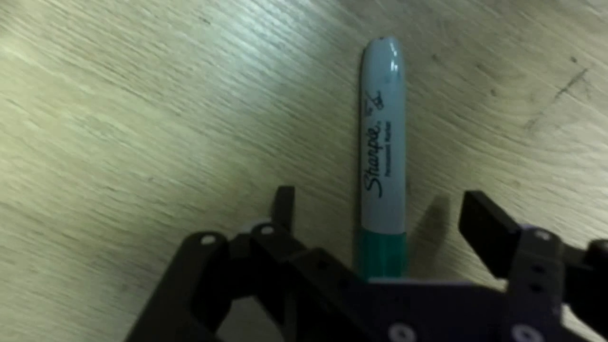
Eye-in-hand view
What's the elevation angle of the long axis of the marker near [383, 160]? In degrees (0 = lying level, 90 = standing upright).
1°
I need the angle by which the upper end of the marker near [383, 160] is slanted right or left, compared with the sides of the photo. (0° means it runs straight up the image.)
1° right
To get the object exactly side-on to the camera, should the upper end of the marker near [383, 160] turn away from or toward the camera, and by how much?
turn it 5° away from the camera
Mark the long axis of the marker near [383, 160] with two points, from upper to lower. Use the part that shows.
[384, 37] and [382, 280]
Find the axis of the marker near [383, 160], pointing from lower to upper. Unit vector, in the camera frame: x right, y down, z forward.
(-0.01, -0.99, -0.10)
